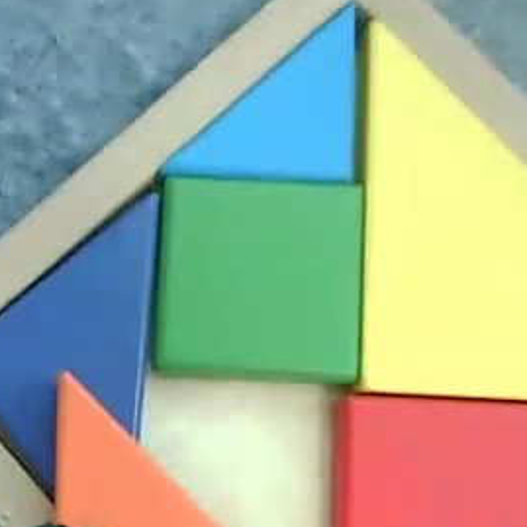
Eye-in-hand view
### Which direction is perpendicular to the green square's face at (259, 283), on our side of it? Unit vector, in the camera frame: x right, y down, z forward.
x=0.15, y=-0.27, z=-0.95

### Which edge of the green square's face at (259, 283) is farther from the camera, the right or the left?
right

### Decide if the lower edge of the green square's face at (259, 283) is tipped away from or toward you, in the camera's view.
toward

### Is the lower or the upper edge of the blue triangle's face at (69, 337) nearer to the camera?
lower

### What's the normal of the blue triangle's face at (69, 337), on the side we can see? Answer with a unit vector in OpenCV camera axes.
x=0.15, y=-0.26, z=-0.95

